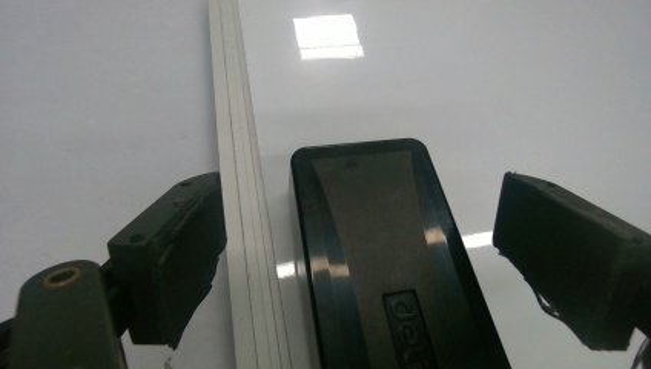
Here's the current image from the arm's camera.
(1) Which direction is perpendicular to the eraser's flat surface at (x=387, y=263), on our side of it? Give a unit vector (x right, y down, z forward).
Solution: (0.07, -0.51, -0.86)
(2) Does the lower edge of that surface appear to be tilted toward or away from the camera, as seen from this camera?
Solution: toward
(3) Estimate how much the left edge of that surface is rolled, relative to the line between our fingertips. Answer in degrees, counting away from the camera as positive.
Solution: -4
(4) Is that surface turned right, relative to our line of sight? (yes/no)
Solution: yes
